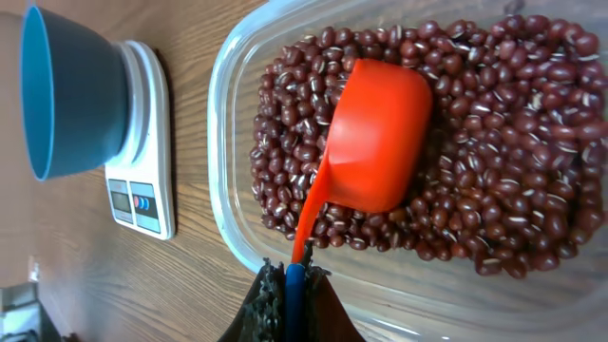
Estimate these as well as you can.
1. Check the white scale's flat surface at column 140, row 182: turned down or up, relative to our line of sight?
Down.
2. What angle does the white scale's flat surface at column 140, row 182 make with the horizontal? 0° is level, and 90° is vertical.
6°.
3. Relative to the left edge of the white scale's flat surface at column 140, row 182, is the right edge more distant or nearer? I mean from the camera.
Nearer.
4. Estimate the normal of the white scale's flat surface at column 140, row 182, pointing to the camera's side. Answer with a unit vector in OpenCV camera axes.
[-0.64, 0.14, -0.76]
